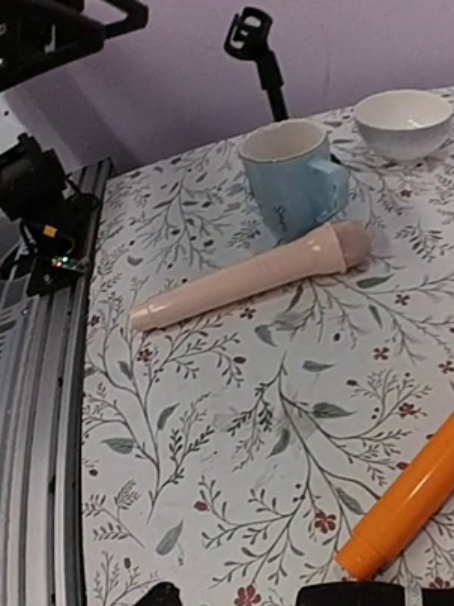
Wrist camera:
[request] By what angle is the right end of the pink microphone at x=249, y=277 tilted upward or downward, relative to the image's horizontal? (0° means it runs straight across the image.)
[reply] up by 21 degrees
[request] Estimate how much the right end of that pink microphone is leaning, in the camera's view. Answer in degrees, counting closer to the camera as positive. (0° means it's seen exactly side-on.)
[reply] 7
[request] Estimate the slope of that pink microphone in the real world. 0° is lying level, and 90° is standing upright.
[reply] 5 degrees
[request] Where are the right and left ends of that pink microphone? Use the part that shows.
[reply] x=367, y=234 and x=131, y=324
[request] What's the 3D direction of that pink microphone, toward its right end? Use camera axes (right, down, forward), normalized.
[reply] [0.92, -0.35, -0.16]
